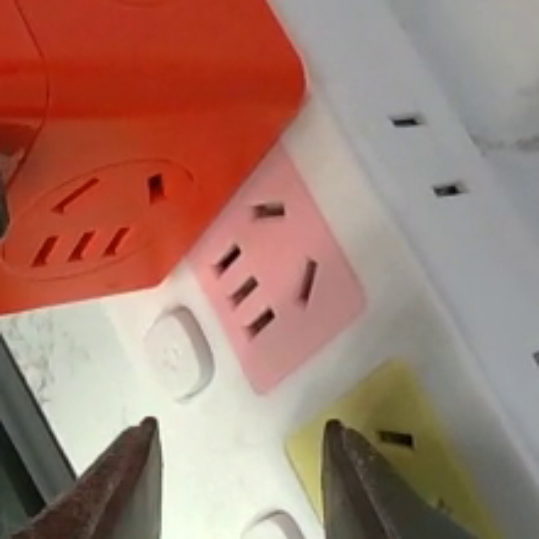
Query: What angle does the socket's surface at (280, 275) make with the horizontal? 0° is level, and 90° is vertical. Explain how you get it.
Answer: Normal (right, down, forward): [-0.73, 0.15, -0.67]
Up: [-0.72, 0.15, -0.67]
Result: 0 degrees.
